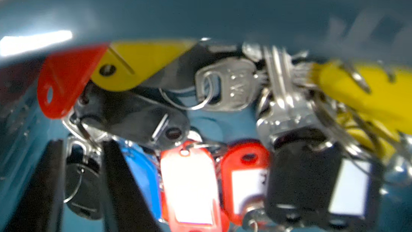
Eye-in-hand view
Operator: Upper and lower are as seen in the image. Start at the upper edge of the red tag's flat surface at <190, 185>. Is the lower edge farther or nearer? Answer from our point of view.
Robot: Farther
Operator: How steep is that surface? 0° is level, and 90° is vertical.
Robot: 8°
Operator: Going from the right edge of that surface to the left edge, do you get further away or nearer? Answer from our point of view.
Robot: Nearer
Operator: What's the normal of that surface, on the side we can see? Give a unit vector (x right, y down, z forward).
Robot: [0.24, 0.63, -0.74]
